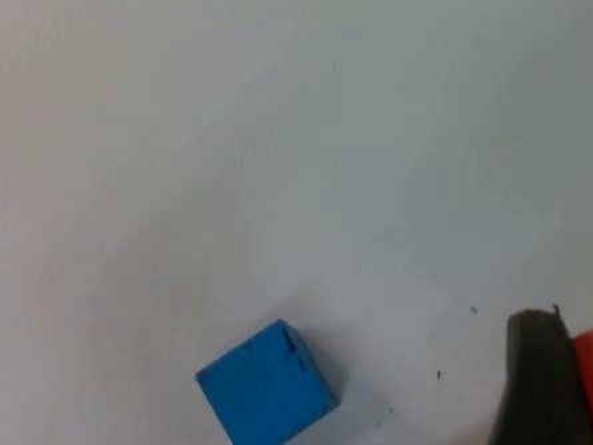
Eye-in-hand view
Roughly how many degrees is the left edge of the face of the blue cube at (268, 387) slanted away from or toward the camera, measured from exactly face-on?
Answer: away by 11 degrees
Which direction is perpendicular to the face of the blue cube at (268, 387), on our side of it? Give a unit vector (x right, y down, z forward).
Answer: x=-0.15, y=-0.24, z=-0.96
